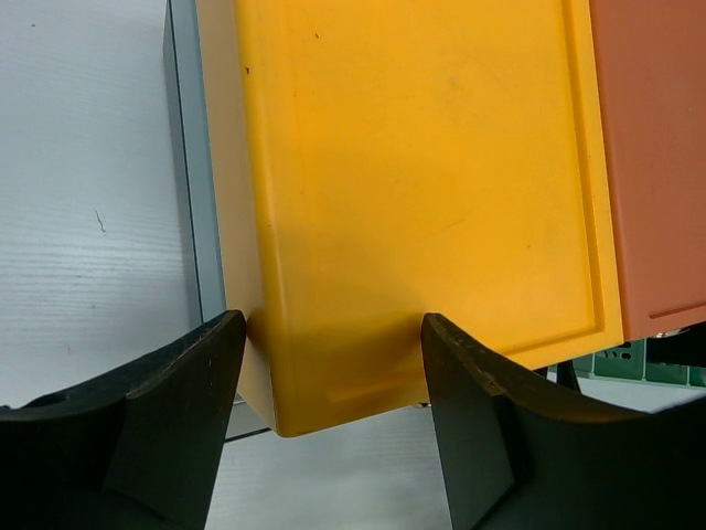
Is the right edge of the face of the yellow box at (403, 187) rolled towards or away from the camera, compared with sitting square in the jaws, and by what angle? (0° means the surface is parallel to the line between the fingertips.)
23 deg away from the camera
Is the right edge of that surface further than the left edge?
yes
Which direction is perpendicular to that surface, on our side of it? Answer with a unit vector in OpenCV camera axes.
x=0.40, y=-0.02, z=-0.92
